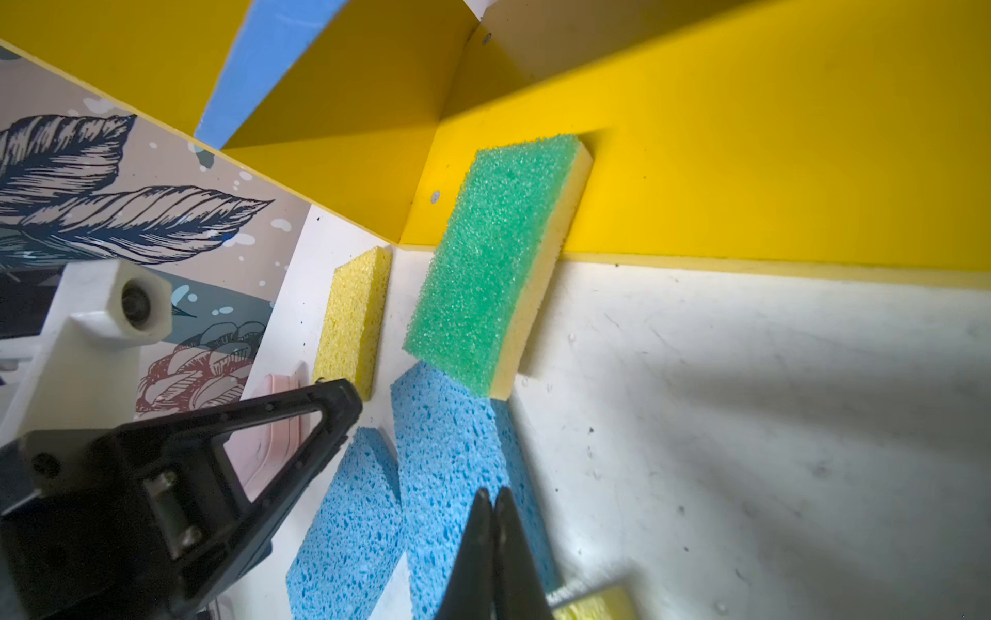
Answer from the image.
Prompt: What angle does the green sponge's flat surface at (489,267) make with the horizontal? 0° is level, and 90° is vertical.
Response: 1 degree

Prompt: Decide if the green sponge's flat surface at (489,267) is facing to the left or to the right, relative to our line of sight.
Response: To the left

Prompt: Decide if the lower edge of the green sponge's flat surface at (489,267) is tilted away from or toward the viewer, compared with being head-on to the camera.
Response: Toward the viewer

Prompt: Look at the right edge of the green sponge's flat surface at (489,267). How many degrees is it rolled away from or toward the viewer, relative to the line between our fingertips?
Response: 41 degrees toward the viewer

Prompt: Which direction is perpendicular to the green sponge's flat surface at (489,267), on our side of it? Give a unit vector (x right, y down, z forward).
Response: x=-0.64, y=-0.29, z=-0.71

